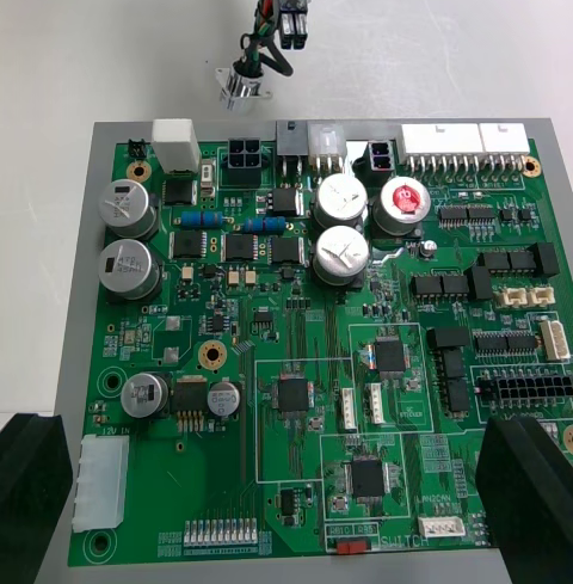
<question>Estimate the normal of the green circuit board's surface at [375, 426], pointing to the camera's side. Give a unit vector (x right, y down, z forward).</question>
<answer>x=0.04, y=-0.20, z=-0.98</answer>
